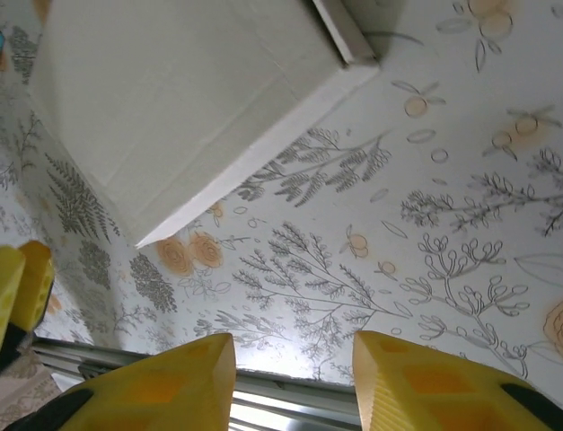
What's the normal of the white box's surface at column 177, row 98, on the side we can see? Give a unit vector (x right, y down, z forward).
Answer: x=-0.52, y=0.37, z=-0.77
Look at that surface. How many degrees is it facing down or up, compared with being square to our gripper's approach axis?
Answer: 0 deg
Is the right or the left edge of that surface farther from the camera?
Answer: the left edge
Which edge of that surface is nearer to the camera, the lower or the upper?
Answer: the upper edge
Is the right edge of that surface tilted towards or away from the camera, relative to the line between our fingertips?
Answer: towards the camera
